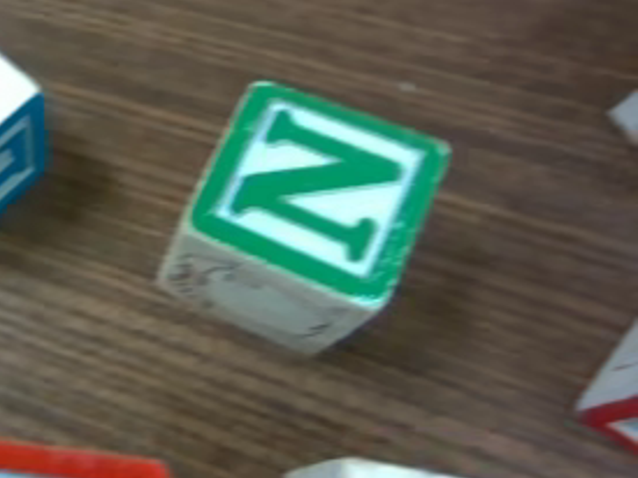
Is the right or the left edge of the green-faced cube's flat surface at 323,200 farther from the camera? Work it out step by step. Normal (right, down, forward): x=0.27, y=-0.33, z=-0.90
Result: the right edge
